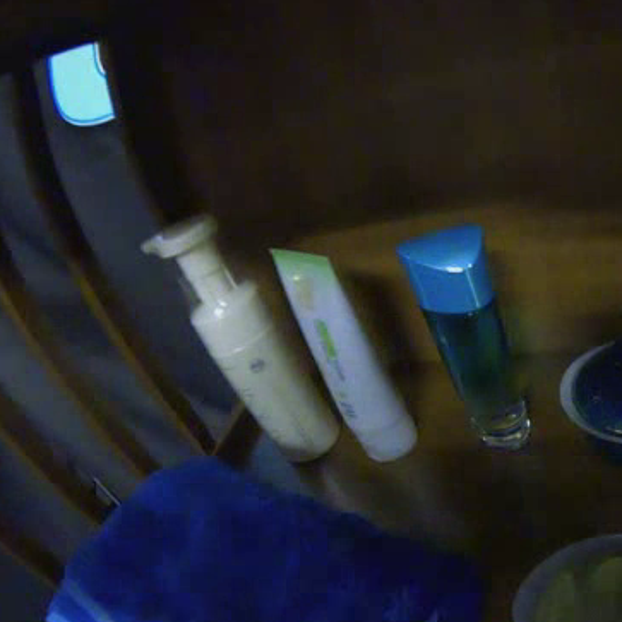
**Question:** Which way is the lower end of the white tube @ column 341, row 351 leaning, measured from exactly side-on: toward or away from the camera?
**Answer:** away

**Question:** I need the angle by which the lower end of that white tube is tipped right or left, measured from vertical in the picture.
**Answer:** right by 26°

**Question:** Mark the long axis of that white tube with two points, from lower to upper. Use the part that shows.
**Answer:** column 399, row 457 and column 292, row 242

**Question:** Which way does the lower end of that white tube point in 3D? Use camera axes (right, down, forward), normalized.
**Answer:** [0.39, 0.86, 0.33]

